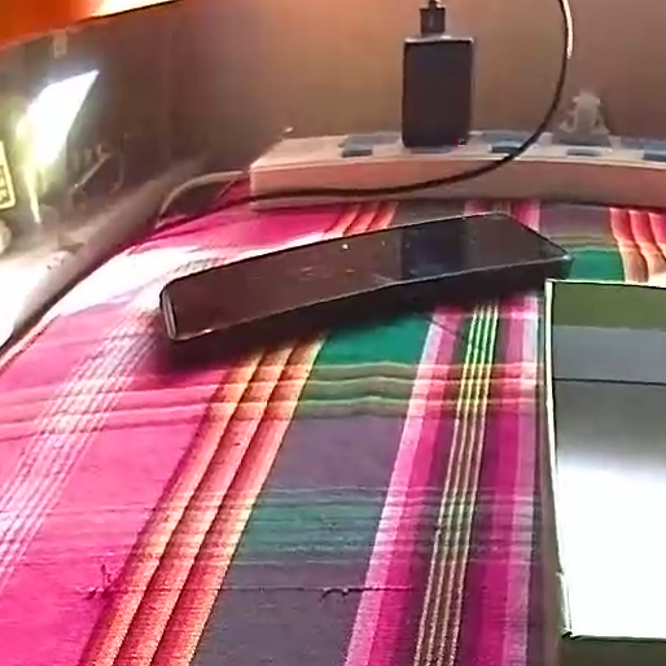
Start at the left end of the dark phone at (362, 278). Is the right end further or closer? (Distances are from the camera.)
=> further
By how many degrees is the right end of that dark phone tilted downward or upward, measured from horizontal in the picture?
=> 12° upward
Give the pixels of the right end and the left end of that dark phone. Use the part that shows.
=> (565, 246) and (163, 329)
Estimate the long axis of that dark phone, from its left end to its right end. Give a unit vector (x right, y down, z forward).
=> x=0.96, y=-0.20, z=0.19
